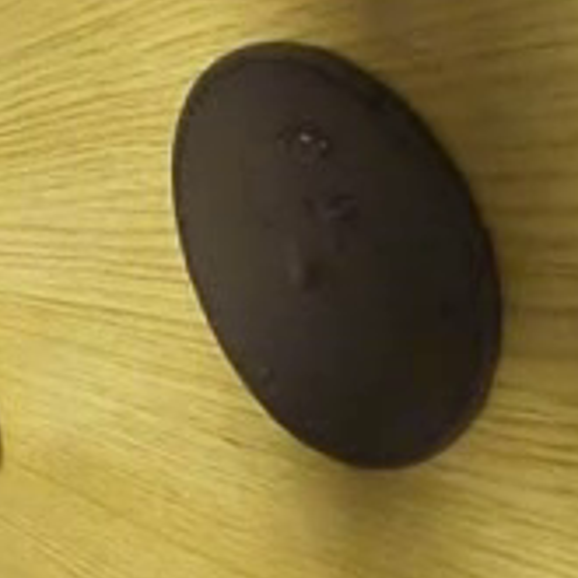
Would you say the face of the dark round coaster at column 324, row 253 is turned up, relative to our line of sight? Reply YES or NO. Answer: NO
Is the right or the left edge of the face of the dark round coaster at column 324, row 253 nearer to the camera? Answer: The right edge.
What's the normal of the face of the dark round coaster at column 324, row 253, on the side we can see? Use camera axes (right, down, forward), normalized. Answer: [-0.74, 0.28, -0.61]
